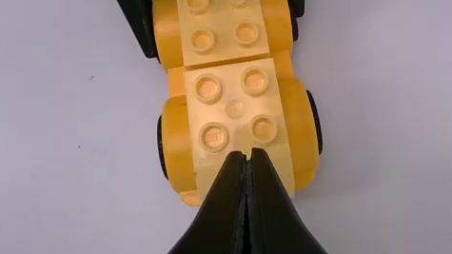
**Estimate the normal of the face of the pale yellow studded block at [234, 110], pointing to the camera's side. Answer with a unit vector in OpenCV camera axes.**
[-0.12, -0.09, -0.99]

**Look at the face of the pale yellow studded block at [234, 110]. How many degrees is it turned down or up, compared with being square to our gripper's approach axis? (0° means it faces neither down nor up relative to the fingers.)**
45° up

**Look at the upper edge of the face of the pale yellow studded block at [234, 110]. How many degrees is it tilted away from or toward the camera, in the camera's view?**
7° away

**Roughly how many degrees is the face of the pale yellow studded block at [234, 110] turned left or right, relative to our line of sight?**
6° left

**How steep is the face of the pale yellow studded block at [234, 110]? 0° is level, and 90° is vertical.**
2°

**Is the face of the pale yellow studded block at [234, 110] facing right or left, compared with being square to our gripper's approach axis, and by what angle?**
5° left

